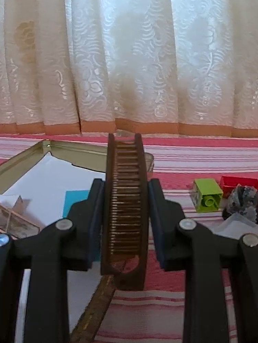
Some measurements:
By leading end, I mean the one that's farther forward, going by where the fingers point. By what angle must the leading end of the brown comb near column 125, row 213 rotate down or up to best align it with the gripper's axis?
turn it down by 32°

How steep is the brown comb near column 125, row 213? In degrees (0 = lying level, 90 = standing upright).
27°

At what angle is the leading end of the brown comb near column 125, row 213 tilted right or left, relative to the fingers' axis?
right by 1°

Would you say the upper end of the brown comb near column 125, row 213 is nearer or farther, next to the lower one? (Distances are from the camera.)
farther

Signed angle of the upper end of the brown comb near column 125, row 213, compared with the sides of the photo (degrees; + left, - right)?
-1

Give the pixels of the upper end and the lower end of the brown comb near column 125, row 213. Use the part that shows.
column 127, row 134 and column 124, row 291

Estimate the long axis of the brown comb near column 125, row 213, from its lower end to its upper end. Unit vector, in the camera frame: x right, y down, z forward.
x=0.01, y=-0.84, z=0.54

